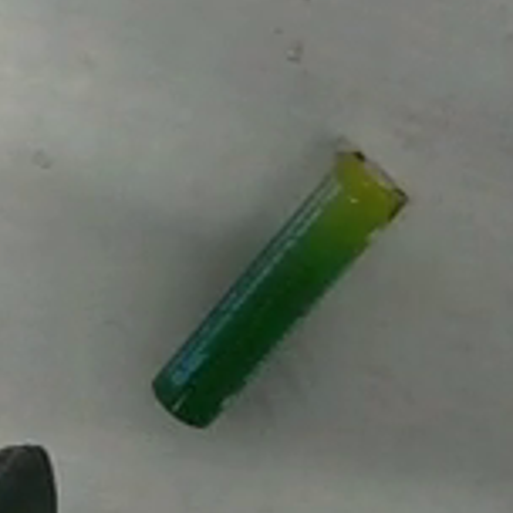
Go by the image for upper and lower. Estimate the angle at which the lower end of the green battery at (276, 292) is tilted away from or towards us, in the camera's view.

15° away

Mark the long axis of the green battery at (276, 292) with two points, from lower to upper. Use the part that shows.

(172, 413) and (379, 171)

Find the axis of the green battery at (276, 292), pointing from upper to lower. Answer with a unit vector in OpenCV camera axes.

[-0.63, 0.74, 0.25]

